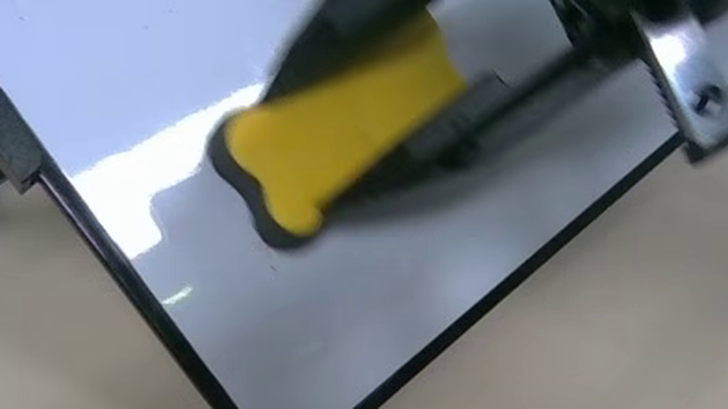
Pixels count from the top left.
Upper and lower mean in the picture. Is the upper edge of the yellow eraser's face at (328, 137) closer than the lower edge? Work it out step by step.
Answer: Normal (right, down, forward): [0.27, -0.13, -0.95]
Result: no
